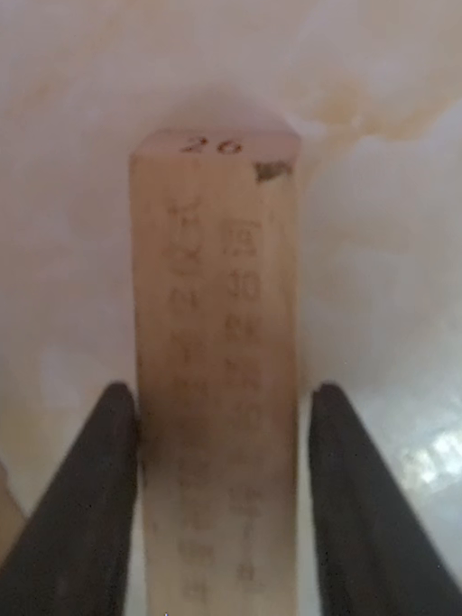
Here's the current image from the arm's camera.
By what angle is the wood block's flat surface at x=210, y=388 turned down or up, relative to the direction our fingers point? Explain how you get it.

Normal (right, down, forward): x=-0.24, y=0.45, z=-0.86
Fingers: x=-0.01, y=-0.73, z=0.68
Result: 19° up

